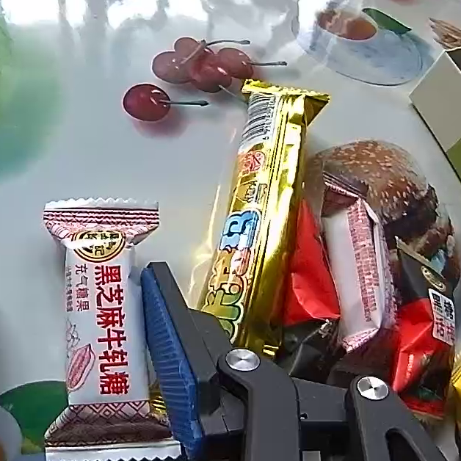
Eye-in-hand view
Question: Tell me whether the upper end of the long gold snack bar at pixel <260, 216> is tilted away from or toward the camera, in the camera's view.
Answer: Away

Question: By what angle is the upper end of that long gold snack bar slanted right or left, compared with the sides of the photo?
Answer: Right by 12°

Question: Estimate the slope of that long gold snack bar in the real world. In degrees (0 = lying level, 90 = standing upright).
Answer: 0°

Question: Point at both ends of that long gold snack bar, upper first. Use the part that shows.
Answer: <281, 83> and <227, 347>

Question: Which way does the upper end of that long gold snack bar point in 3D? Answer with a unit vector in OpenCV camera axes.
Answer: (0.21, -0.84, 0.51)

